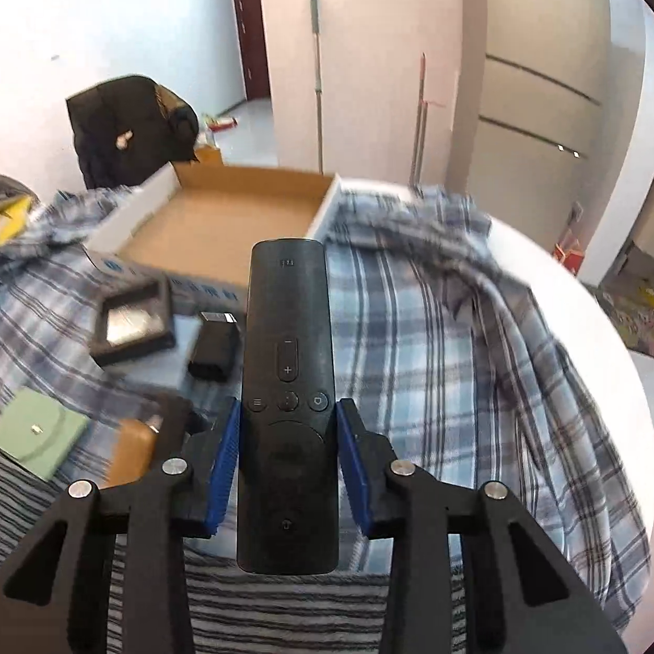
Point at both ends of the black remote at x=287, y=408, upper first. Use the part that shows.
x=288, y=239 and x=285, y=574

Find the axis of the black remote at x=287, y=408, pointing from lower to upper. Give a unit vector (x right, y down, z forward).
x=-0.06, y=-0.86, z=0.50

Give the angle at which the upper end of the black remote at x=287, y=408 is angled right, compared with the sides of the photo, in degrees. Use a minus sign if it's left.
0

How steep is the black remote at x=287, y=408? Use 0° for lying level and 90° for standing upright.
8°.

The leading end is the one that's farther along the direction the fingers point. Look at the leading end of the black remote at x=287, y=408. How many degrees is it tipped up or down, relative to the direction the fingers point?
44° up.

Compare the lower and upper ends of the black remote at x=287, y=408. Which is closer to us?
Lower.

